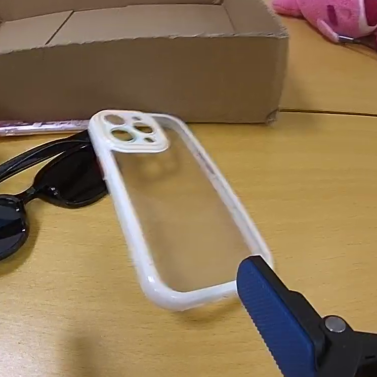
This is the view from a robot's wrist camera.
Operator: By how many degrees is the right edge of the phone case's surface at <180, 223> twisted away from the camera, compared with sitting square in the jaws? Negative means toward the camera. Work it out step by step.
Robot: Normal (right, down, forward): (0.03, -0.65, -0.76)
Line between the fingertips: (0.96, -0.01, 0.26)
Result: -10
